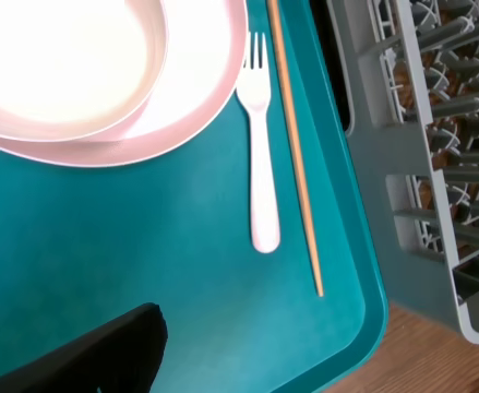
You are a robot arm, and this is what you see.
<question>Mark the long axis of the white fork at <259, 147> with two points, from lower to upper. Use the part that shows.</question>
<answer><266, 252> and <251, 33></answer>
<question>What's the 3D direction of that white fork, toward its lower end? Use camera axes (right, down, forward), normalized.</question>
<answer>x=0.07, y=0.99, z=0.09</answer>
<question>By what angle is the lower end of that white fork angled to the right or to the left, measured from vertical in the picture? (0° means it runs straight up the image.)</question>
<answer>4° to the right</answer>
